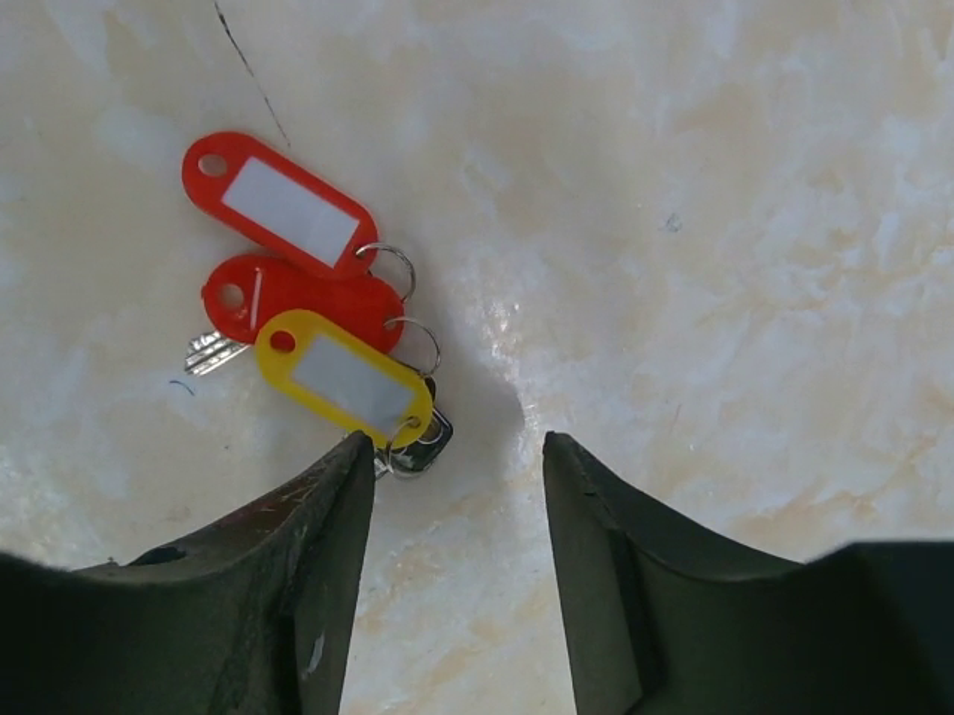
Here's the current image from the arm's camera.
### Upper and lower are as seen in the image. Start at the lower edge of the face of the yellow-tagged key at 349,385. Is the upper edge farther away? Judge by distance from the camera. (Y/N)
N

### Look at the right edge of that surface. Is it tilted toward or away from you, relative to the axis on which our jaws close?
Away from me

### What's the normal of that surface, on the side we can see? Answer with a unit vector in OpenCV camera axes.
[0.20, 0.16, -0.97]

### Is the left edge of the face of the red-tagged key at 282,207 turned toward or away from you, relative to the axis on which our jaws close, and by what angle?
Toward me by 17 degrees

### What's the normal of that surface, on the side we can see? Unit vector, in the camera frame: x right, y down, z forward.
[0.30, -0.03, -0.95]

